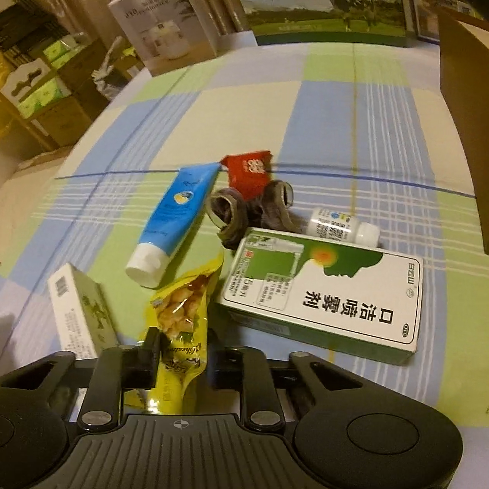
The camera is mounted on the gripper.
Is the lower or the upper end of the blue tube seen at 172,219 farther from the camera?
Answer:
The upper end.
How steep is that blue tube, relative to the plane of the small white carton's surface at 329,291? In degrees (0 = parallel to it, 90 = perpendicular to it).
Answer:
11 deg.
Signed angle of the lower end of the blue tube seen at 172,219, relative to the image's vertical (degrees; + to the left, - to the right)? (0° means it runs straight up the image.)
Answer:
30
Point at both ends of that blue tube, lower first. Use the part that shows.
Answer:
136,282 and 208,156
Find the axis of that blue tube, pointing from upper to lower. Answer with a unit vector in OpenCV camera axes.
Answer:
(-0.21, 0.70, -0.68)
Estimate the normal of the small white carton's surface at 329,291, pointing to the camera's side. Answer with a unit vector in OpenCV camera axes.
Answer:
(-0.23, -0.57, -0.79)
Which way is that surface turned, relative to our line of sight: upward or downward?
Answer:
Upward.
